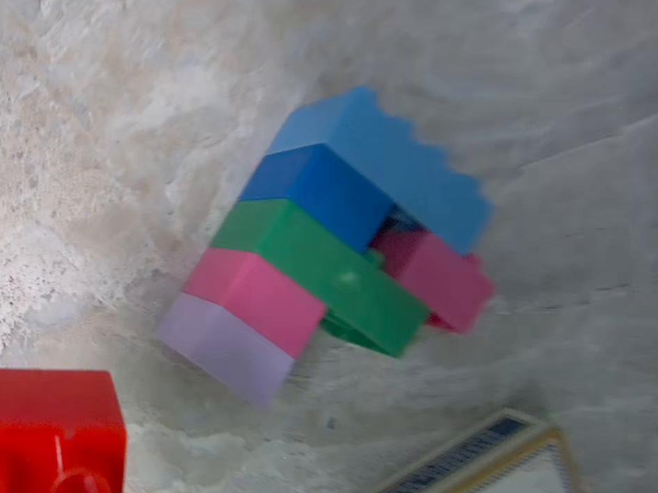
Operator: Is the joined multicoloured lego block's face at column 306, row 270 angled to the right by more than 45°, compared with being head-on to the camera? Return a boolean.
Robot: false
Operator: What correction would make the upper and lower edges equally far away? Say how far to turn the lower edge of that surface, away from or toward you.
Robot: turn it toward me by 3°
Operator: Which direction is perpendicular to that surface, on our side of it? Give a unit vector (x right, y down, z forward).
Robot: [0.62, 0.00, -0.78]
